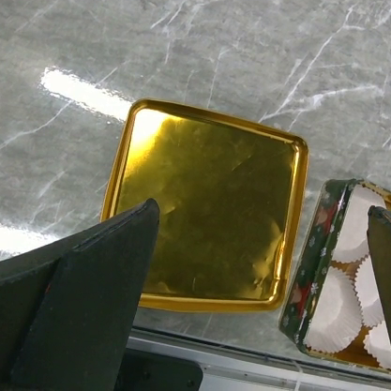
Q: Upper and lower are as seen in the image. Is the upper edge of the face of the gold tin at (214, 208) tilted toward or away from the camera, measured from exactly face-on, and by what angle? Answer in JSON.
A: {"direction": "toward", "degrees": 4}
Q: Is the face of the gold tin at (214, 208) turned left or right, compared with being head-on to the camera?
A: right
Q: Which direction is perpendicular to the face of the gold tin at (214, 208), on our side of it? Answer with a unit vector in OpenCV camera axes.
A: [0.18, 0.03, -0.98]
